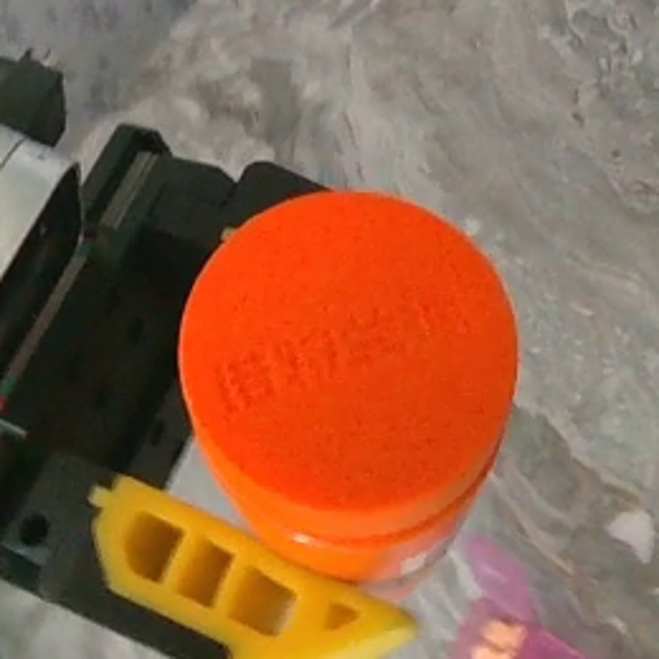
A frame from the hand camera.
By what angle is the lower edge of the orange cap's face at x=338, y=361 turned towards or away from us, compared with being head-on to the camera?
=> 16 degrees towards us
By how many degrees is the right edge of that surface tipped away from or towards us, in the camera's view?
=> 3 degrees away from us
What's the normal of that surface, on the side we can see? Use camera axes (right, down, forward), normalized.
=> [0.04, -0.30, -0.95]
